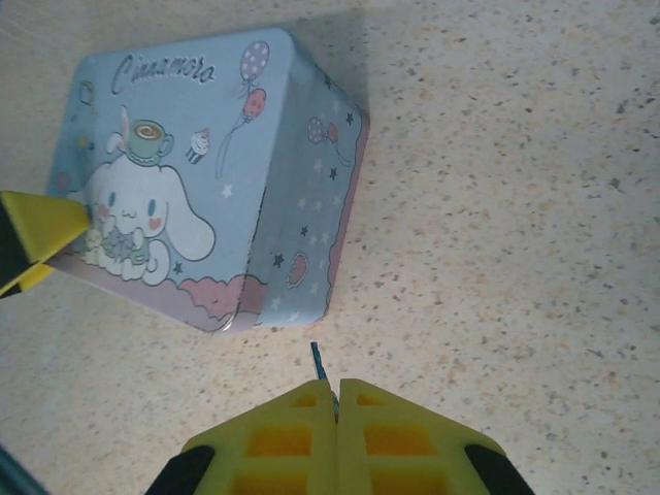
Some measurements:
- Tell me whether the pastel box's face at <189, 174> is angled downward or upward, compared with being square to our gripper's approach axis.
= up
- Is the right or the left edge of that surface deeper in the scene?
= left
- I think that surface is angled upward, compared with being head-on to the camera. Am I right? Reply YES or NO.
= YES
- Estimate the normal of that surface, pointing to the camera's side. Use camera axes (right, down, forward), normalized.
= x=-0.50, y=-0.12, z=-0.86
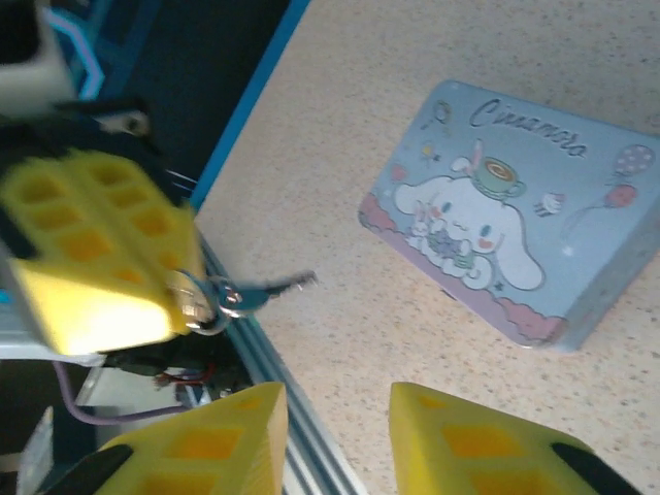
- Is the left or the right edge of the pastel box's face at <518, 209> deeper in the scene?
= left
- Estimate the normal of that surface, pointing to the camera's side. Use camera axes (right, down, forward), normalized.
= x=-0.69, y=-0.25, z=-0.68
